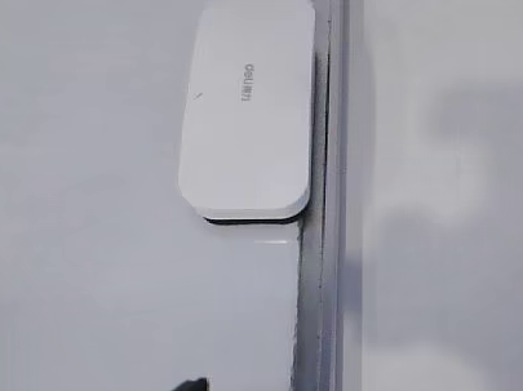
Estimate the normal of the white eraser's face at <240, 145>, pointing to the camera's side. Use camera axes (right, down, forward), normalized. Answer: x=-0.19, y=-0.46, z=-0.87
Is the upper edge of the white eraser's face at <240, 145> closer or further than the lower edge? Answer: Further.
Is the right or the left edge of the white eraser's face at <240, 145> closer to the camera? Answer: Right.
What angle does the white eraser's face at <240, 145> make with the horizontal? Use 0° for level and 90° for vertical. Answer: 5°.
